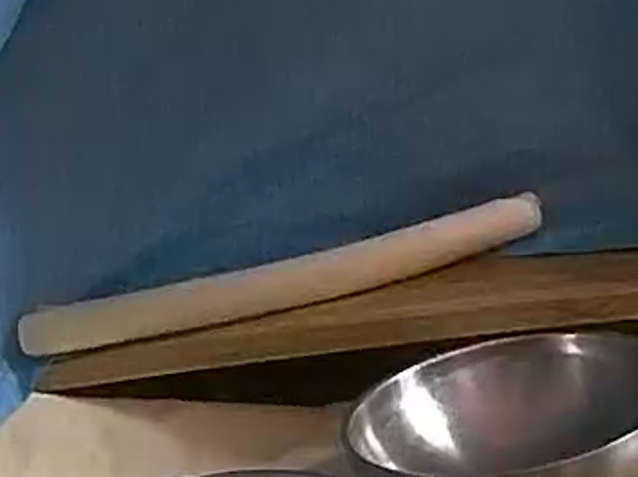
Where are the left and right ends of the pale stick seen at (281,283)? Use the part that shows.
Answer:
(20,352) and (544,224)
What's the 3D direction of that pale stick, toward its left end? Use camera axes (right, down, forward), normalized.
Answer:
(-0.97, 0.22, 0.09)
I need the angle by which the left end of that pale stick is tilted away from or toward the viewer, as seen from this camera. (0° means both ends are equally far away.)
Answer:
Away by 8°
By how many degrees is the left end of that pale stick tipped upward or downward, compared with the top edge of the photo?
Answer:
Down by 14°
